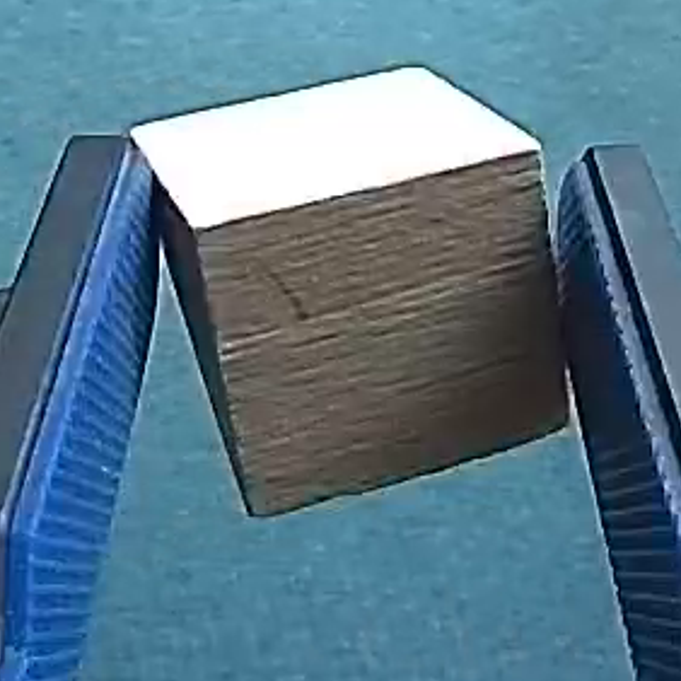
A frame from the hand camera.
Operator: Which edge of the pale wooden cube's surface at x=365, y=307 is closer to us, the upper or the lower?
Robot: Upper.
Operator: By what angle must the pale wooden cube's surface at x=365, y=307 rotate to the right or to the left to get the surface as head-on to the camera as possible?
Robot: Turn it left by 16°.
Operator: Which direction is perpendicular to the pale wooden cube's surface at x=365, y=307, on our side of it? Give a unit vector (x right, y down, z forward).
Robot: [0.24, 0.35, -0.90]
